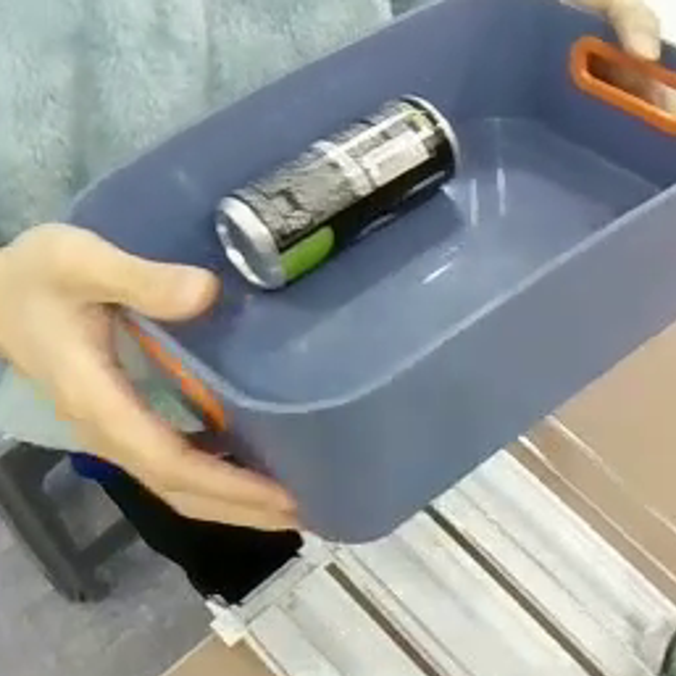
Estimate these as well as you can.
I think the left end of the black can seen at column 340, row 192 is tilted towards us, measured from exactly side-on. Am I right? Yes
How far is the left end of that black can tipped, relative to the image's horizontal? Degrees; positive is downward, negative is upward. 33
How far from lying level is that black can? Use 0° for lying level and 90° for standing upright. 2 deg
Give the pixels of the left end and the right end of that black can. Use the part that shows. column 232, row 264 and column 449, row 125
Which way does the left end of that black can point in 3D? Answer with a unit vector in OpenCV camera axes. [-0.78, 0.57, -0.26]
